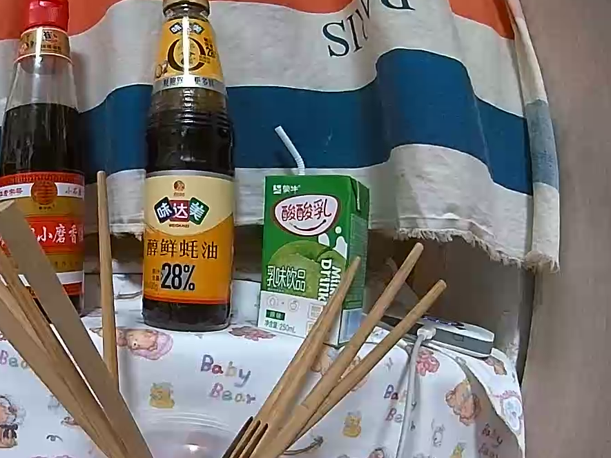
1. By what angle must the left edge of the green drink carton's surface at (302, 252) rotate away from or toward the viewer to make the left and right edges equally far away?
Turn it toward the viewer by 26°.
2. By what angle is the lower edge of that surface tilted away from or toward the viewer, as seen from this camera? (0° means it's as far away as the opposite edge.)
Toward the viewer by 3°.
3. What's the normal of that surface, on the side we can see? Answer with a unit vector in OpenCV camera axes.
x=-0.43, y=-0.10, z=-0.90
